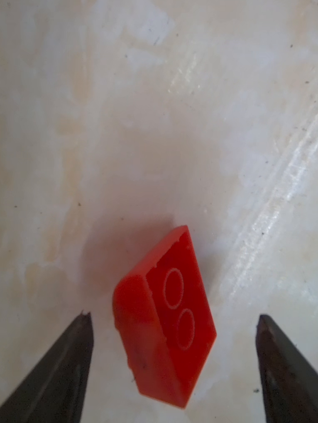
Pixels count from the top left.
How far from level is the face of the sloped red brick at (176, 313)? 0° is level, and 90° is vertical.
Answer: 56°
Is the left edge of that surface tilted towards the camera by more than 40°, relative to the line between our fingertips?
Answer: Yep
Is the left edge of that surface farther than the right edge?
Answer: Nope
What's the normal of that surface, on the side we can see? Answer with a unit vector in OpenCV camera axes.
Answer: (0.76, -0.09, -0.65)
